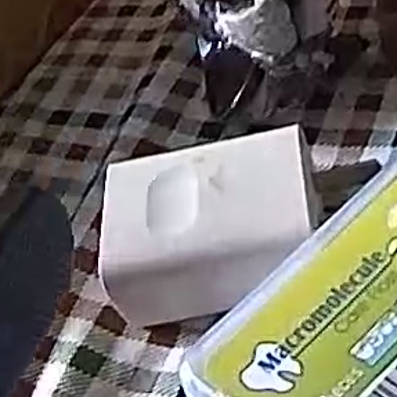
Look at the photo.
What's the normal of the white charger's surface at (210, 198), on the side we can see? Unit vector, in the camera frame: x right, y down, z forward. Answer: x=-0.29, y=-0.64, z=-0.71
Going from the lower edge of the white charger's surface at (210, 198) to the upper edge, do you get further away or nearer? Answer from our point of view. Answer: further away
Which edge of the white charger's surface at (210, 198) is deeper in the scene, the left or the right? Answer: the left edge
